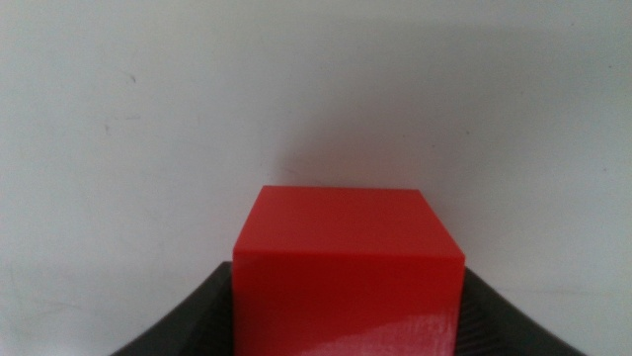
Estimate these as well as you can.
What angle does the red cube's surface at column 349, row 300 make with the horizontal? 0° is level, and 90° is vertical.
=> 9°.
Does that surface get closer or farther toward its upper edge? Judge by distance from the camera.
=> Closer.
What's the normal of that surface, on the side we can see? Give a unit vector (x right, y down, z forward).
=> x=0.01, y=0.24, z=-0.97
